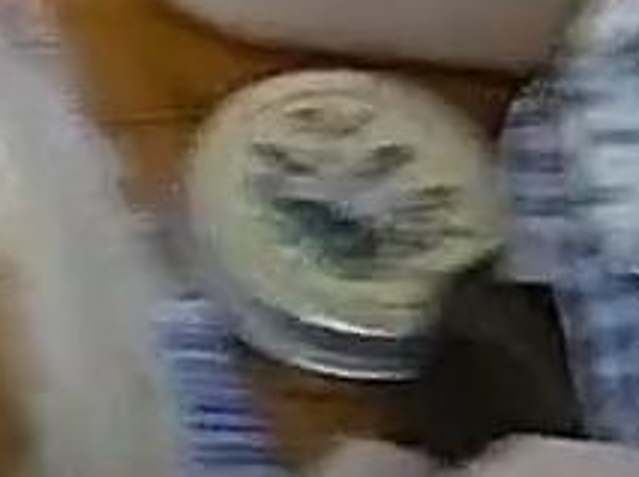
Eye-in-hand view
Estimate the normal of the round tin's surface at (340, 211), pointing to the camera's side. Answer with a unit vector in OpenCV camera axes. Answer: x=0.21, y=-0.59, z=-0.78
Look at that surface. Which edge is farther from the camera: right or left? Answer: right
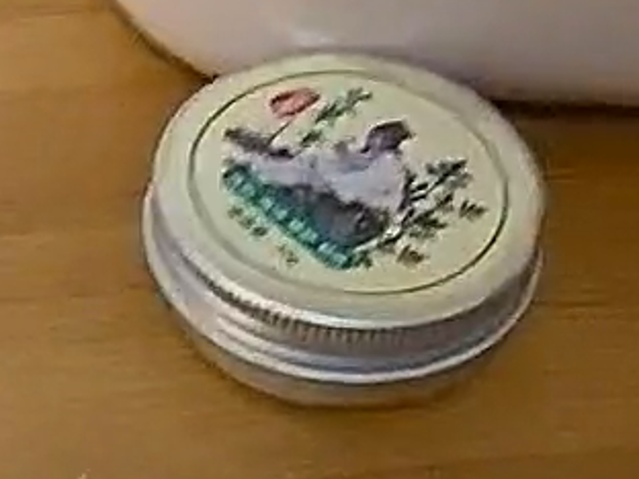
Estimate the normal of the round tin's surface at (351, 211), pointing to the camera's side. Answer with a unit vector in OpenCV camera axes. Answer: x=0.08, y=-0.65, z=-0.76
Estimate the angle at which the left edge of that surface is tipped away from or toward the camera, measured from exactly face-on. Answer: 8° toward
